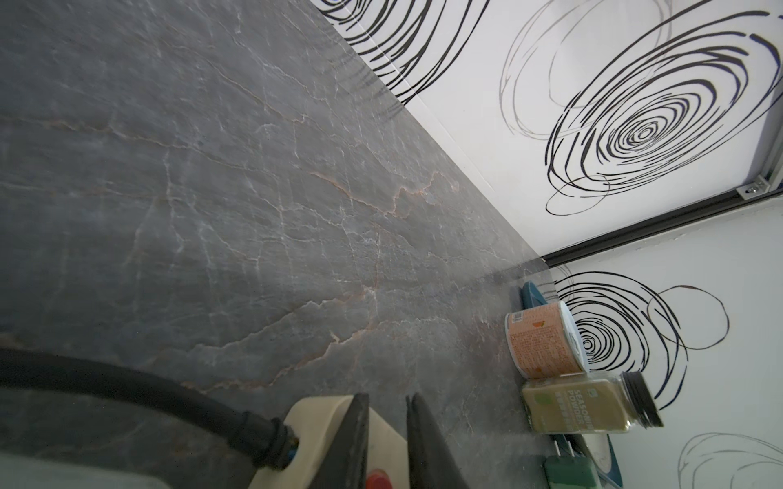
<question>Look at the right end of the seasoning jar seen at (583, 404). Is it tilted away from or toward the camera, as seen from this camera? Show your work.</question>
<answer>Ends: right (653, 399); left (525, 409)
Axis, left to right (right, down, forward): (0.77, -0.37, -0.52)
Result: toward</answer>
